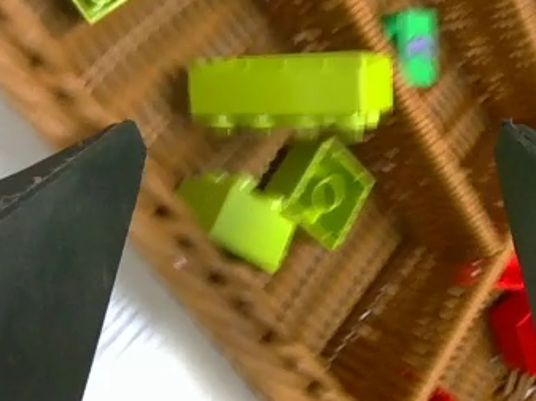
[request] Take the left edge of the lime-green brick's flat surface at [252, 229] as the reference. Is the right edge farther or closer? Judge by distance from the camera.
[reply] Farther
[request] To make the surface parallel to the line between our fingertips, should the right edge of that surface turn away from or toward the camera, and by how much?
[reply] Turn it 44° toward the camera
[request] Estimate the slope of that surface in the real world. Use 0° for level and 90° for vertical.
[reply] 8°
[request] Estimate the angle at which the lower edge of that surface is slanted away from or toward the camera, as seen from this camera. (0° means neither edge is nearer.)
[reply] 5° away from the camera
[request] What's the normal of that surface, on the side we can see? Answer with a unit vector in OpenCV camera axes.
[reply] (0.61, 0.04, -0.79)
